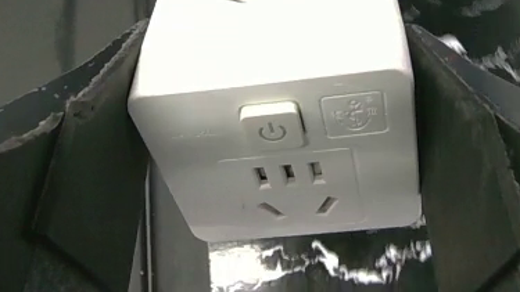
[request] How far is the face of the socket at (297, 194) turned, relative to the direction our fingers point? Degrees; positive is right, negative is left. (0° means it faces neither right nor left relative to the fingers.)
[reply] -1
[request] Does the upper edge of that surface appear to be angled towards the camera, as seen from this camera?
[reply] yes
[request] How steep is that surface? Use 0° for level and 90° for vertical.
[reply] 59°
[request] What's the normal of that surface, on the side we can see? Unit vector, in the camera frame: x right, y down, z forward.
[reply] x=-0.04, y=0.79, z=-0.61
